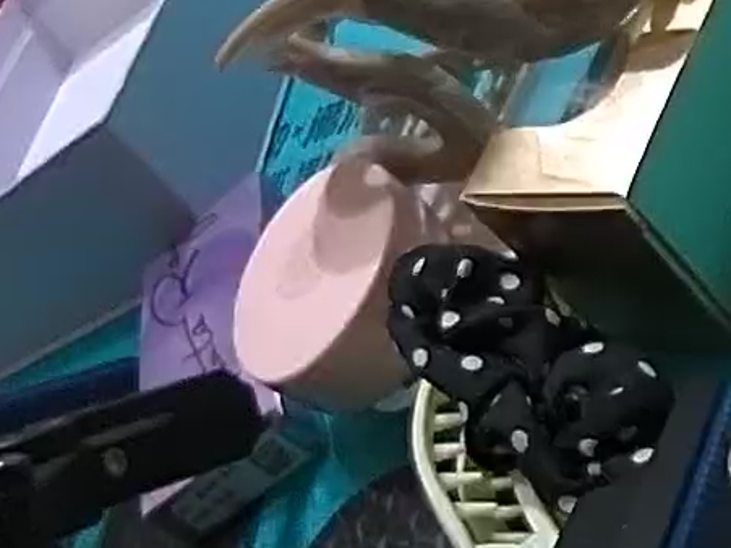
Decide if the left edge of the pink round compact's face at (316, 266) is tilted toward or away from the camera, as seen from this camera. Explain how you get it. Normal (right, down, forward): [-0.68, -0.45, -0.57]
Result: away
